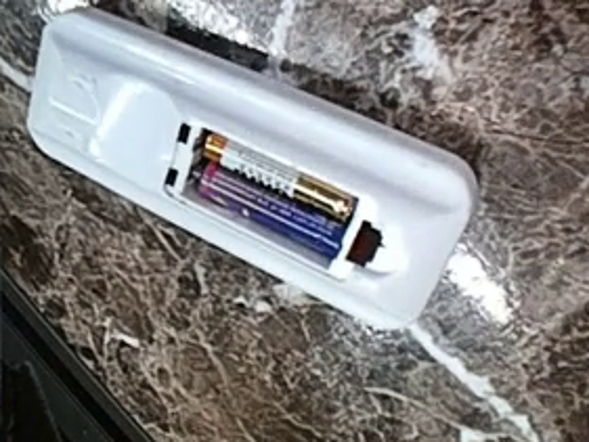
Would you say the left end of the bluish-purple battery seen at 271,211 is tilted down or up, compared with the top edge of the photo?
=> up
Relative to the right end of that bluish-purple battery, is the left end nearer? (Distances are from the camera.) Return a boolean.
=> false
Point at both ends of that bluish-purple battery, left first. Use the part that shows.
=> 200,177 and 343,245
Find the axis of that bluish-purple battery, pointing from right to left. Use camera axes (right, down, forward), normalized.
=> x=-0.88, y=-0.42, z=0.21
